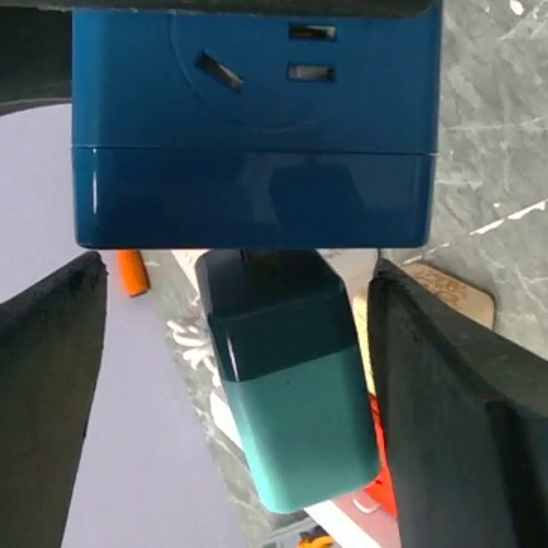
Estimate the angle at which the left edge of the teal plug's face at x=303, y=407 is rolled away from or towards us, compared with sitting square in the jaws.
6 deg towards

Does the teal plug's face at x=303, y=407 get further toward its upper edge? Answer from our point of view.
no

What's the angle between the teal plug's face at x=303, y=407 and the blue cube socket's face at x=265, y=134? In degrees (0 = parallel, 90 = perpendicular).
6 deg

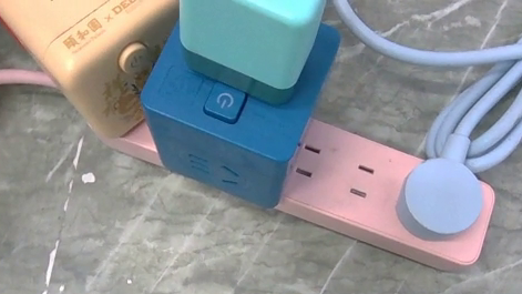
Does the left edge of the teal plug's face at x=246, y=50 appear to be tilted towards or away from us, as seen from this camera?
away

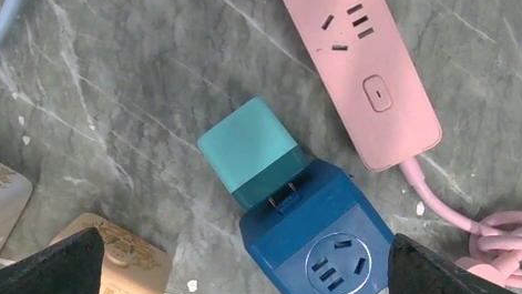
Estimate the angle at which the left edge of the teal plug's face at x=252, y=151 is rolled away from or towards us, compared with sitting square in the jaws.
2 deg away

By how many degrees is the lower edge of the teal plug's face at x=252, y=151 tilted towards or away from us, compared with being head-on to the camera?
4 deg towards

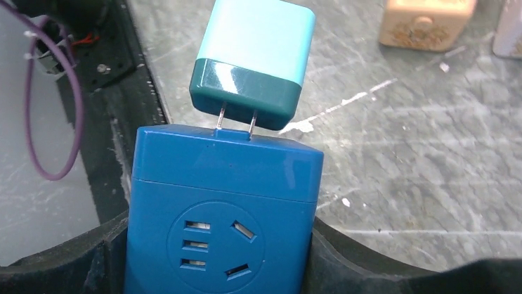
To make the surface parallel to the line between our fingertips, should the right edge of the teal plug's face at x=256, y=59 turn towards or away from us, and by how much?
turn it 3 deg towards us

